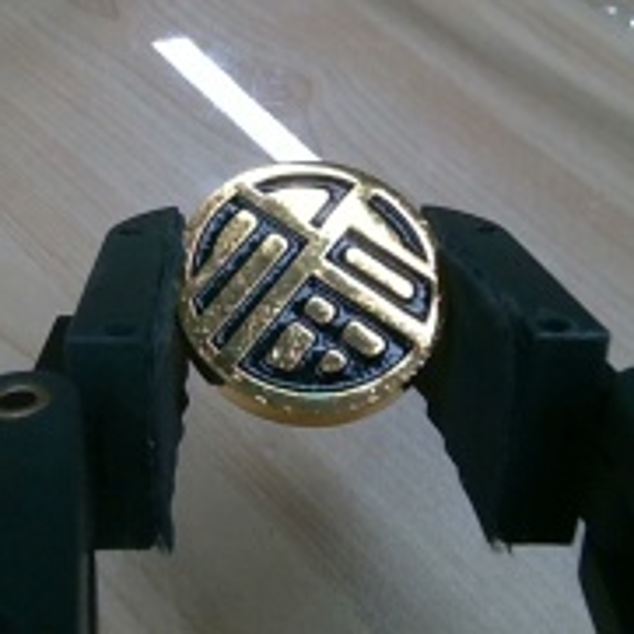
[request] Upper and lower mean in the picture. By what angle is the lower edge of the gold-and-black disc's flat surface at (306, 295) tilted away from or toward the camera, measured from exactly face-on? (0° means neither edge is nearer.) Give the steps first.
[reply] Normal (right, down, forward): (0.03, -0.35, -0.93)
Result: 22 deg toward the camera
